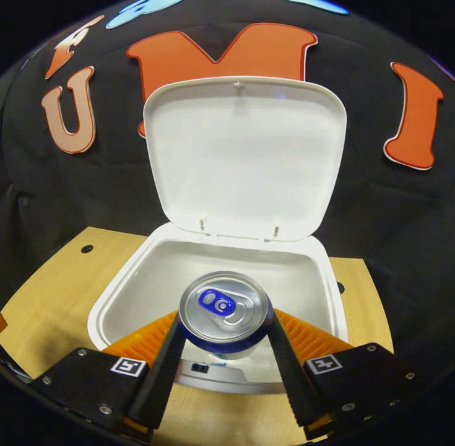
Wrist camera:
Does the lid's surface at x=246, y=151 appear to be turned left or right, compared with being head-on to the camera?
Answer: left
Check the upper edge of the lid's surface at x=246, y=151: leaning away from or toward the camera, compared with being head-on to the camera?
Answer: toward
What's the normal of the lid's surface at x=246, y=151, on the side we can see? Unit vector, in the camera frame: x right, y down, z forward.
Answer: (-0.23, 0.55, -0.80)
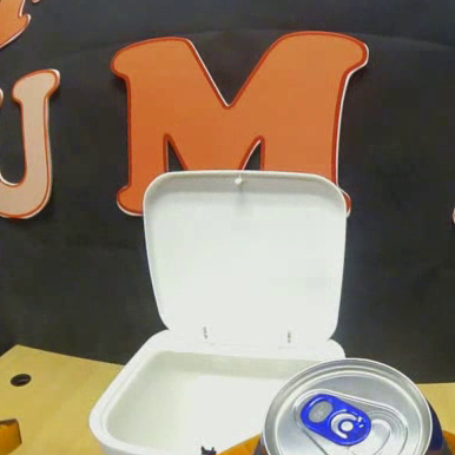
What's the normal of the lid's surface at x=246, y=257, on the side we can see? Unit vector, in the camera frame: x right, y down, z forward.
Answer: (-0.28, 0.23, -0.93)
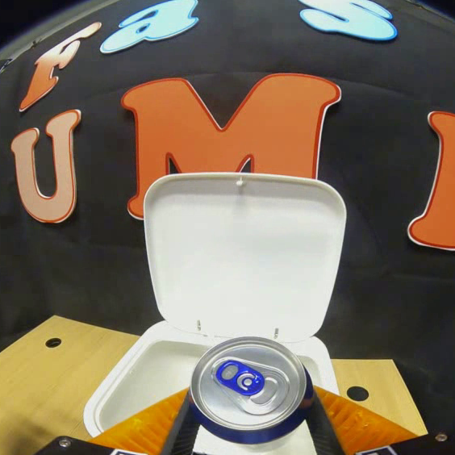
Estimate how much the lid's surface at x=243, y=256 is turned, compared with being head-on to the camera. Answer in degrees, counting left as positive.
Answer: 11
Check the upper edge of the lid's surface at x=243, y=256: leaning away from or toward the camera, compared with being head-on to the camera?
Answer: toward
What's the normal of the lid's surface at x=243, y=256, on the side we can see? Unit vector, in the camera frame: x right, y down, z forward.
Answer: (-0.24, 0.19, -0.95)
